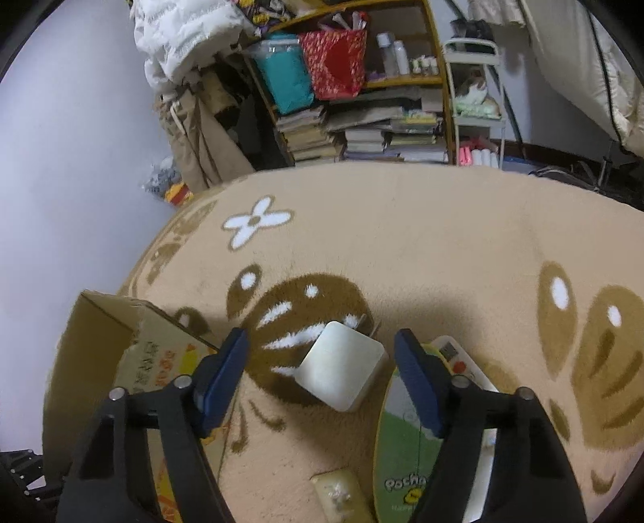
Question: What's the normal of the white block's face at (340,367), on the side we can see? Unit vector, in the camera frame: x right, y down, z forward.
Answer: [-0.34, -0.62, -0.71]

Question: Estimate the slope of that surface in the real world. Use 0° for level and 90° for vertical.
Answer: 3 degrees

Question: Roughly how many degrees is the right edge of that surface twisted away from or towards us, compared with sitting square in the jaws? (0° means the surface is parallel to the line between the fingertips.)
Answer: Towards by 20 degrees

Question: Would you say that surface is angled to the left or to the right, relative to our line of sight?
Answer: Left

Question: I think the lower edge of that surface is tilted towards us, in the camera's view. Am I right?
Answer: Yep

